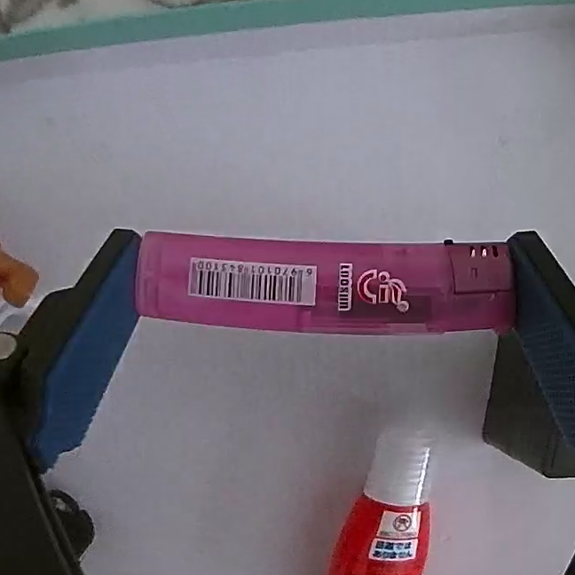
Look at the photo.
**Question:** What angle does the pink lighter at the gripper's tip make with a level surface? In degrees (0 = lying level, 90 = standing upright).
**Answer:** 3°

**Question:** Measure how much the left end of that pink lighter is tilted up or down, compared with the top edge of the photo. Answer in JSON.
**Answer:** {"direction": "up", "degrees": 2}

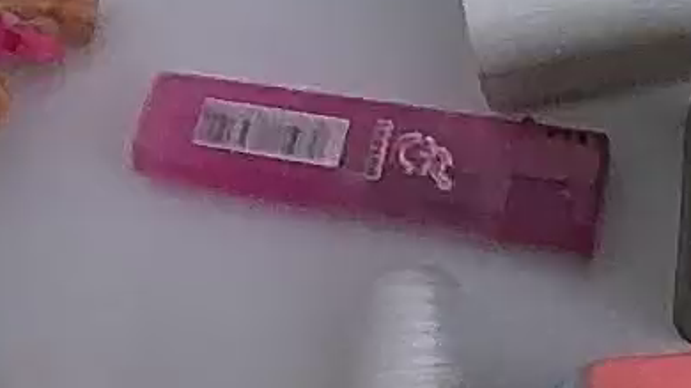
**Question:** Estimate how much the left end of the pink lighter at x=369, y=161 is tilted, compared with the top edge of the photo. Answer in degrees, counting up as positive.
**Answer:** 10

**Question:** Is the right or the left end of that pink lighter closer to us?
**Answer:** right

